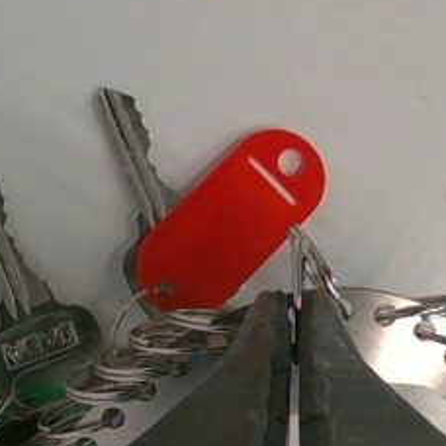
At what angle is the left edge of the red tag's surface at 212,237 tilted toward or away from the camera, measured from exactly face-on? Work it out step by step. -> Normal (right, down, forward): x=0.04, y=-0.02, z=-1.00
Result: 1 degree toward
